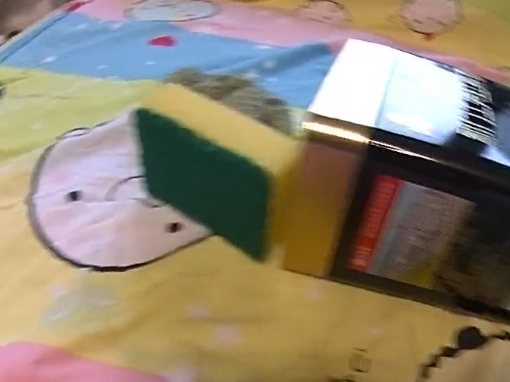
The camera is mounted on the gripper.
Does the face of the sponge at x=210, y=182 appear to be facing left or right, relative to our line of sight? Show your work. Normal (right, down, forward): x=-0.63, y=0.49, z=-0.60
Result: Left
